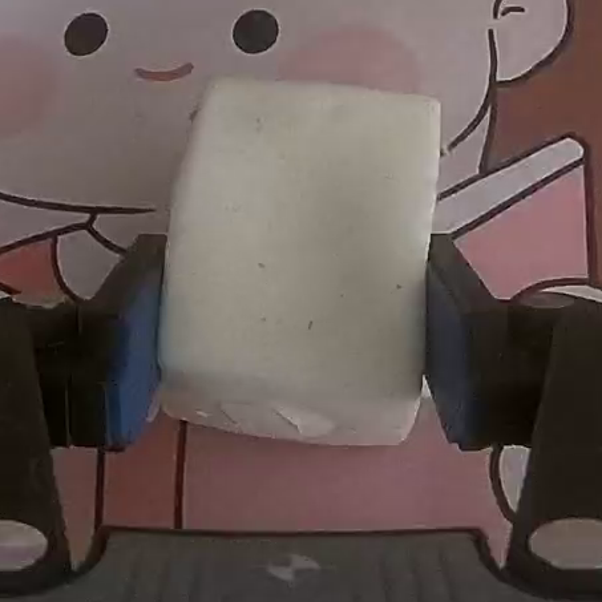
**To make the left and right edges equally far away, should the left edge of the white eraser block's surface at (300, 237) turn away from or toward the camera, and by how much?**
turn it 4 degrees toward the camera

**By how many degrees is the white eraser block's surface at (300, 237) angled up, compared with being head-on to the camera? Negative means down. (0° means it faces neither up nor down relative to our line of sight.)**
25

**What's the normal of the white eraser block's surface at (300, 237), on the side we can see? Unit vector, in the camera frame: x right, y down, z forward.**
[-0.06, -0.36, -0.93]

